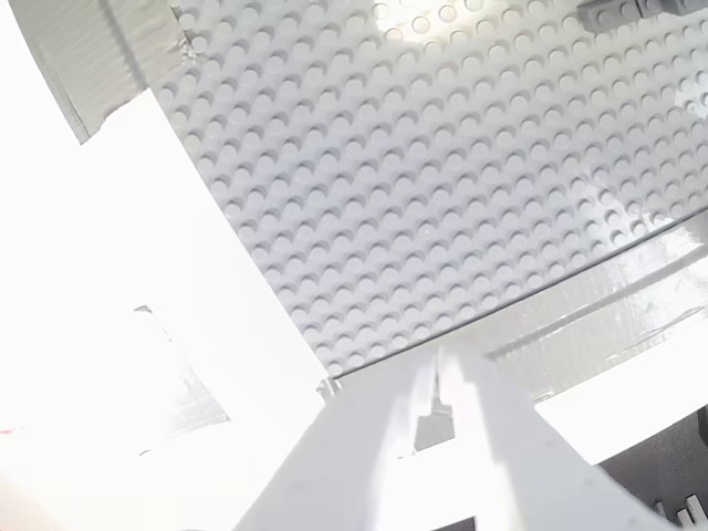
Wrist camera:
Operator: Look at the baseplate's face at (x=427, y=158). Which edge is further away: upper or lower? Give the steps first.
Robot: Normal (right, down, forward): (0.01, 0.46, -0.89)
Result: The lower edge
